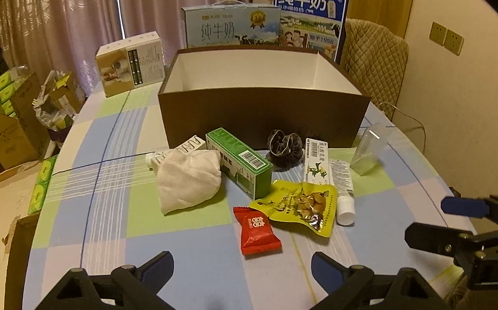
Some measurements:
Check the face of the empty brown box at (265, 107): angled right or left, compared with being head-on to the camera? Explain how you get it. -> Normal (right, down, forward): x=0.12, y=0.67, z=-0.73
Result: Right
